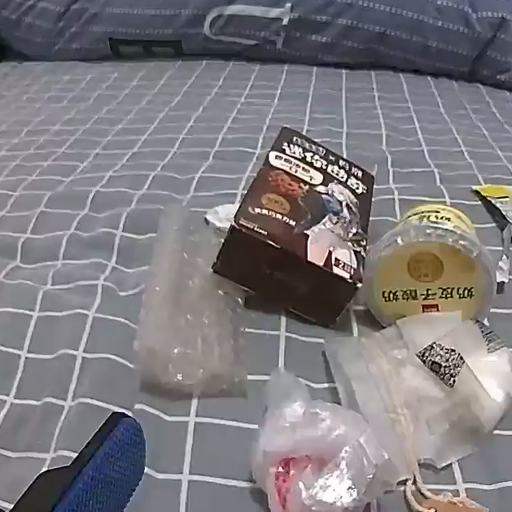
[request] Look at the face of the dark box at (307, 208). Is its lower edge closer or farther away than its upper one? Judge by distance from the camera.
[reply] Closer.
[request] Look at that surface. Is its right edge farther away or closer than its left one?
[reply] Farther away.
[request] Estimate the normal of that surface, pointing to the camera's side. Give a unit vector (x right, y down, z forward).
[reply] [0.36, -0.67, -0.65]
